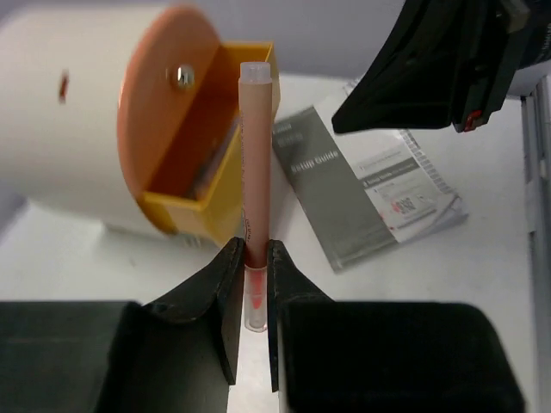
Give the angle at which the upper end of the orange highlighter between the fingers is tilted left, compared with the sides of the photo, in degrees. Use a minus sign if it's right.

0

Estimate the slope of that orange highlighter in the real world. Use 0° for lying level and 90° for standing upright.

57°.

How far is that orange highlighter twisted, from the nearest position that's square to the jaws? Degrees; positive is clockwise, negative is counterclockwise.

2

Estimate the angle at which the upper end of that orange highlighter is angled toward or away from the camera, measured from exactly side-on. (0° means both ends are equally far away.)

Toward the camera by 32°.

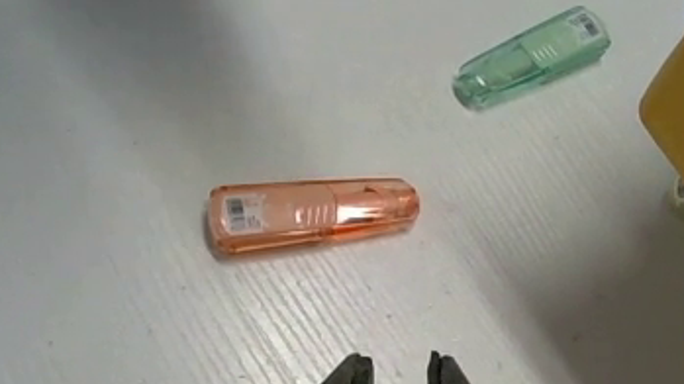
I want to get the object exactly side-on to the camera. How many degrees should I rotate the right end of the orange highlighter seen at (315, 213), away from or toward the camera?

Turn it toward the camera by 15°.

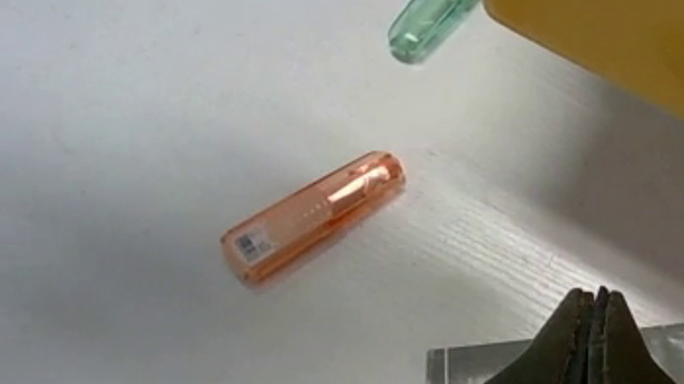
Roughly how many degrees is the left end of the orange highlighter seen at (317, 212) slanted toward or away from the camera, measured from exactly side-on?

Toward the camera by 3°.

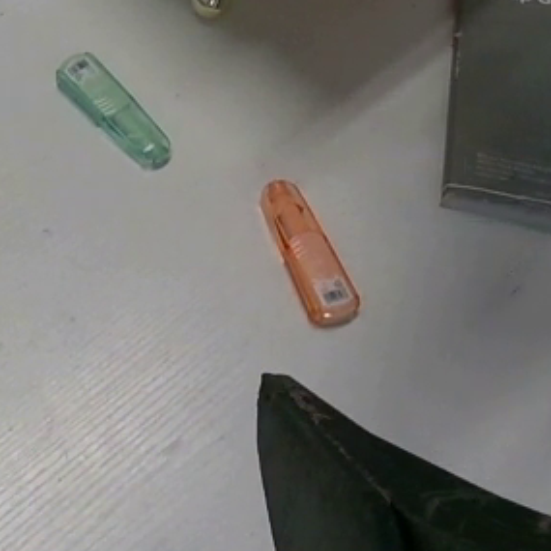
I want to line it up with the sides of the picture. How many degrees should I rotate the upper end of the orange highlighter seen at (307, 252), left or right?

Turn it right by 26°.

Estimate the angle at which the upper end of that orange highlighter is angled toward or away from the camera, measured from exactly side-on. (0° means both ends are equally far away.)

Away from the camera by 23°.

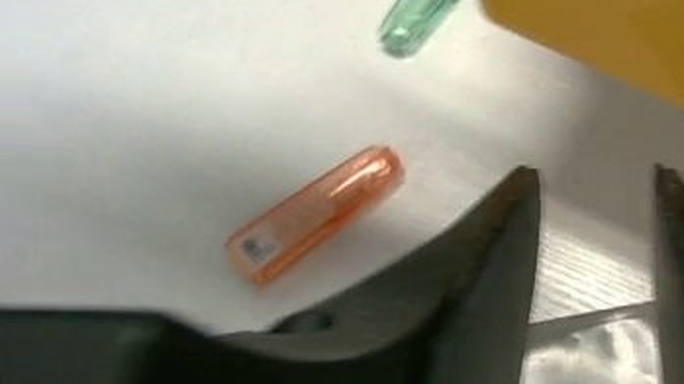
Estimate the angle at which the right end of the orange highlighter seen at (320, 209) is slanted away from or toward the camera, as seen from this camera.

Away from the camera by 5°.

